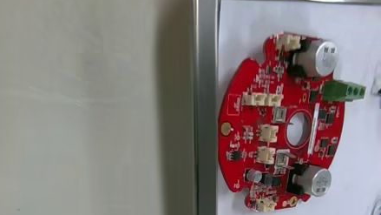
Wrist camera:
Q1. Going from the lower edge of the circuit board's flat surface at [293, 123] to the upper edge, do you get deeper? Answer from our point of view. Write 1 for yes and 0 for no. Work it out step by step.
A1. Normal (right, down, forward): x=0.46, y=0.08, z=-0.89
Result: 0

